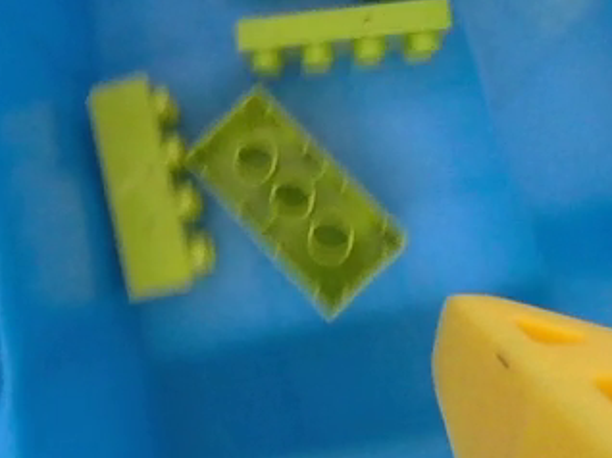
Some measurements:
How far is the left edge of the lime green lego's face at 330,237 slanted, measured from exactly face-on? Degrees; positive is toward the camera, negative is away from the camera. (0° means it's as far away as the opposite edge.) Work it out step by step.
Normal (right, down, forward): x=-0.07, y=-0.03, z=-1.00
Result: -2

